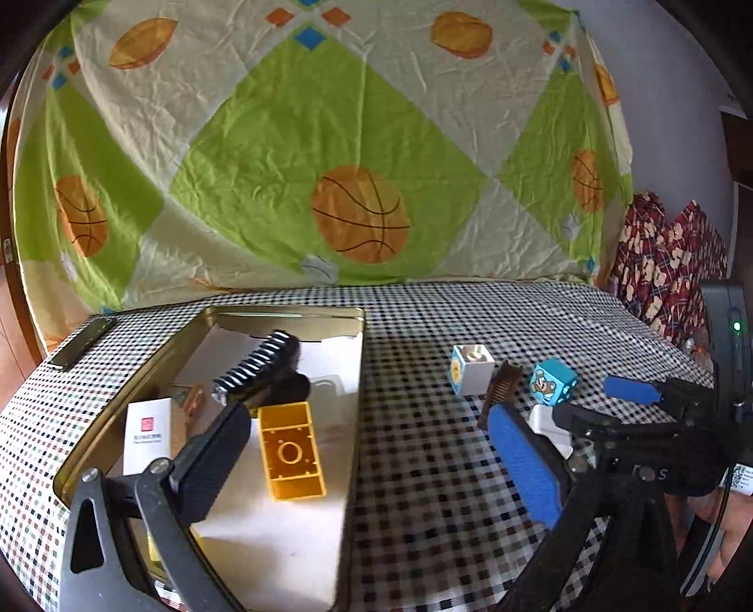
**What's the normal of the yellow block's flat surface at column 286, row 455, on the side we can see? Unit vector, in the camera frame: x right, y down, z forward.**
(0.23, -0.44, -0.87)

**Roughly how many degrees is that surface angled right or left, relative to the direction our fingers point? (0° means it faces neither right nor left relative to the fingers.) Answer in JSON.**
{"direction": "right", "degrees": 14}

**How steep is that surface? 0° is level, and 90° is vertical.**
40°

